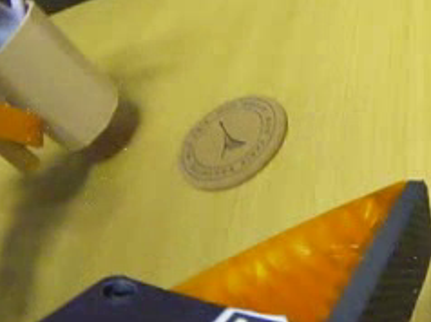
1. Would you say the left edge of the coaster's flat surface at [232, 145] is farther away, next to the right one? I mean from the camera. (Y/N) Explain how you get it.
Normal (right, down, forward): [-0.57, -0.57, -0.59]
Result: Y
